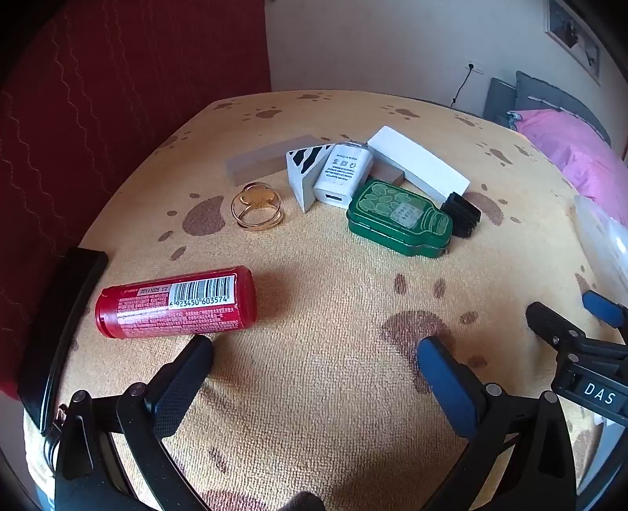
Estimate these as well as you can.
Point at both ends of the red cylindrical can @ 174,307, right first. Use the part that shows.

256,294 and 94,317

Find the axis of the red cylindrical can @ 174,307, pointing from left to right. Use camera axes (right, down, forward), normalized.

x=0.98, y=-0.16, z=0.10

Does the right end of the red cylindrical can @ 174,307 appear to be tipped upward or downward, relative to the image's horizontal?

Upward

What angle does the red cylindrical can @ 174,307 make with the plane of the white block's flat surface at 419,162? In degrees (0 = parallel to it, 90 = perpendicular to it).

17 degrees

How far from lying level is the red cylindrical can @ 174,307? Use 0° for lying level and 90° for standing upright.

1 degree

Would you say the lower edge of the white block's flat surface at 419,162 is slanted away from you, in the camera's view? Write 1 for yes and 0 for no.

0

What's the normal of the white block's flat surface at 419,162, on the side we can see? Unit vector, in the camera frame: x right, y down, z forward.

x=-0.23, y=-0.18, z=-0.96

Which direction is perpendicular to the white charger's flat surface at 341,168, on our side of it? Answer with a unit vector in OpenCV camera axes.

x=-0.21, y=-0.30, z=-0.93

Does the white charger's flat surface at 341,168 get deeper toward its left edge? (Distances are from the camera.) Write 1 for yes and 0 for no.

1

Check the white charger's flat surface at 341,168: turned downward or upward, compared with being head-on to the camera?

Upward

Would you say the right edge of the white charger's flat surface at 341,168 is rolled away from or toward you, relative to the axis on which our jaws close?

Toward me

